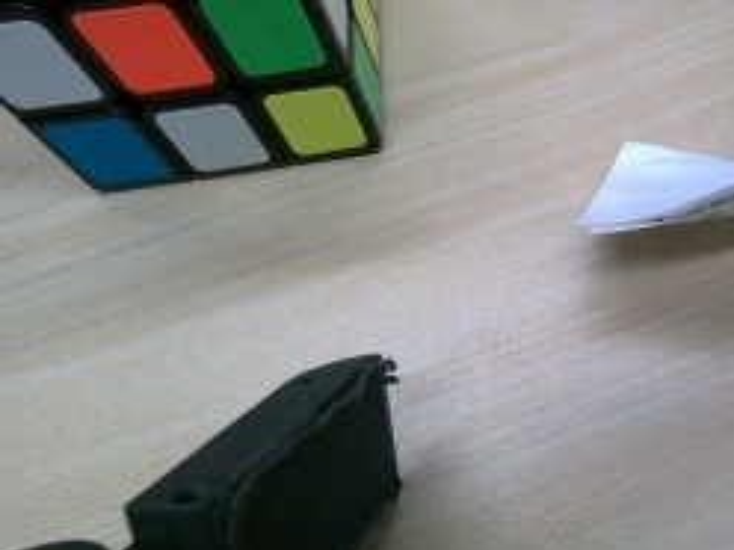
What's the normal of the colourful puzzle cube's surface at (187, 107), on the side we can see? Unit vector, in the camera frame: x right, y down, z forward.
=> (0.00, 0.82, -0.58)
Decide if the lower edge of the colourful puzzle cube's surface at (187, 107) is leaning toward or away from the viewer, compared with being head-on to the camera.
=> away
